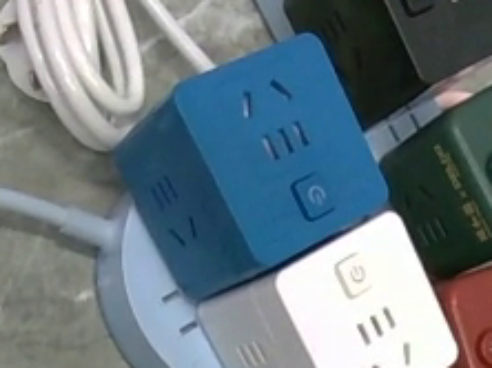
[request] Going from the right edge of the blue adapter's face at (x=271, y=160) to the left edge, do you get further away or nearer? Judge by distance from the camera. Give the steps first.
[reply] Normal (right, down, forward): [0.42, -0.28, -0.86]
Result: nearer
